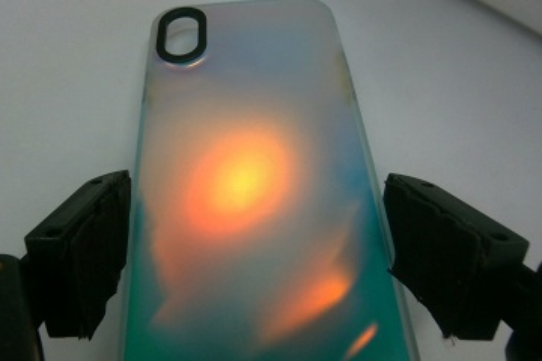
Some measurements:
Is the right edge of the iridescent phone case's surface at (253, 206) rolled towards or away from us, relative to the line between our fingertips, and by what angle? 4° towards
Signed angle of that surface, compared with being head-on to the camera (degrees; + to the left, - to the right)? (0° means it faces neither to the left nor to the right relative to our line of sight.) -1
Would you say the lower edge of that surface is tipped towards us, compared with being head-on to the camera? yes
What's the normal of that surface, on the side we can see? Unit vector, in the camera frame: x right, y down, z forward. x=0.06, y=-0.38, z=-0.92
